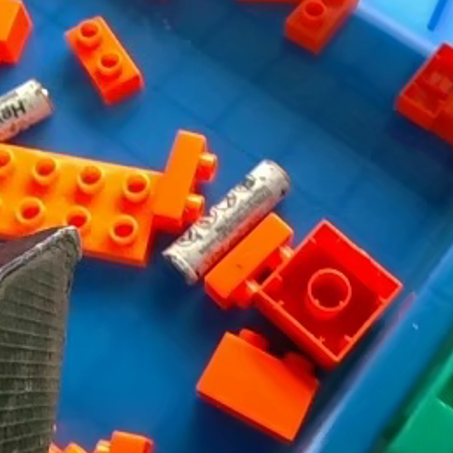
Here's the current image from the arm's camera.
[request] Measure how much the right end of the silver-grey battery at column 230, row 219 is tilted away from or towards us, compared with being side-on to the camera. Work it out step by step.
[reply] Ends: right column 284, row 170; left column 175, row 269
Axis, left to right (right, down, forward): [0.71, -0.65, 0.26]
Result: 16° away
